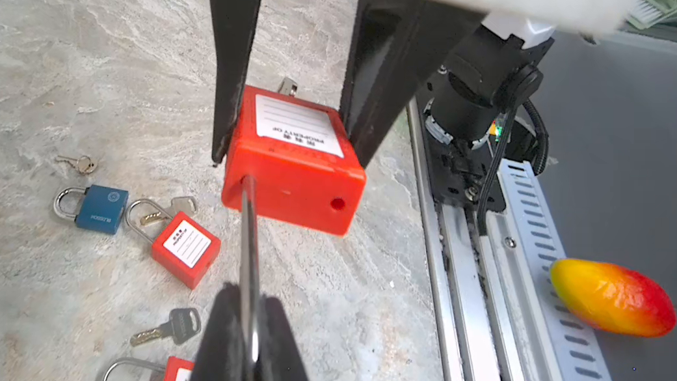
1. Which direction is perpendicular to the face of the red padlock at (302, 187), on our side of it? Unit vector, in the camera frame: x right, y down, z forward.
(0.16, 0.53, -0.83)
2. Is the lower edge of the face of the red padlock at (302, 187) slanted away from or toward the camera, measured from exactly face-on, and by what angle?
away by 32°
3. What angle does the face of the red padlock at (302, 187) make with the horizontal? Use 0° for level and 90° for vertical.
66°
